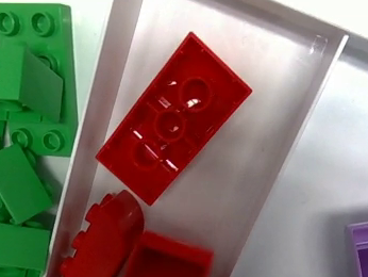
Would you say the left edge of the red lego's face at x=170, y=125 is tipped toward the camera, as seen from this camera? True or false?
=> False.
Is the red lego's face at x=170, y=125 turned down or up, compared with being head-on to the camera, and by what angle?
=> Down by 6 deg.
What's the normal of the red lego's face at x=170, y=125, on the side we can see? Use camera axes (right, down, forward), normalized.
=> [-0.16, 0.13, -0.98]
